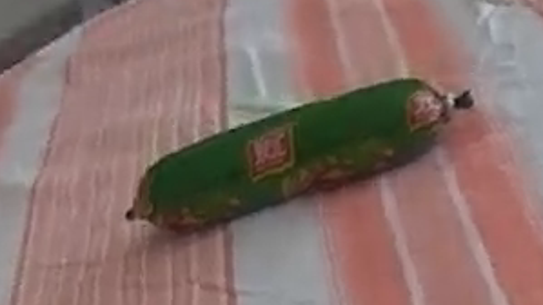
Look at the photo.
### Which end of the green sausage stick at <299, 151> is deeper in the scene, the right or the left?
the left end

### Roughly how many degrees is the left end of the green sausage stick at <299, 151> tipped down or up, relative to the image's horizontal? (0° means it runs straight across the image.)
down by 18°

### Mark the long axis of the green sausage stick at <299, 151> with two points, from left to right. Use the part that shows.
<129, 211> and <471, 99>

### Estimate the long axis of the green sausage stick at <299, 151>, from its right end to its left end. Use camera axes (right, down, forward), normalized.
[-0.88, 0.28, 0.38]

